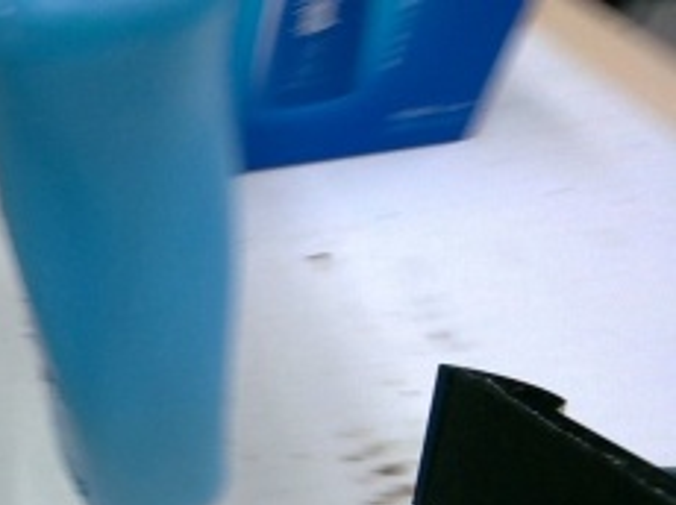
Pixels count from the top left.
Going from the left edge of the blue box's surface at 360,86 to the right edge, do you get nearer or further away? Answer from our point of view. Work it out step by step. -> Normal (right, down, forward): (0.35, 0.68, -0.65)
Result: further away
